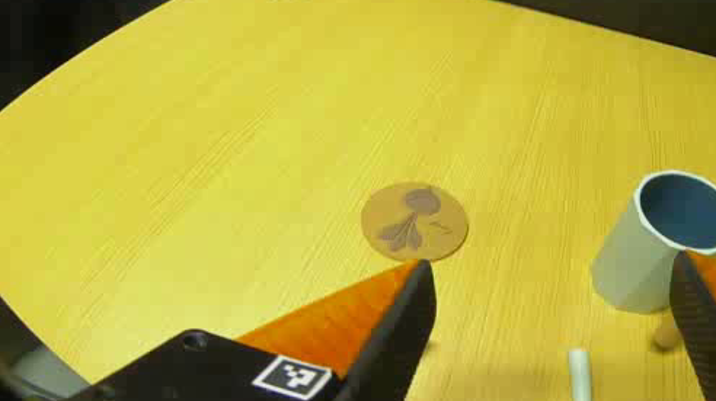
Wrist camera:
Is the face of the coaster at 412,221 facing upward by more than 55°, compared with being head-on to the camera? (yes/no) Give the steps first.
Normal (right, down, forward): (-0.06, -0.58, -0.81)
Result: no

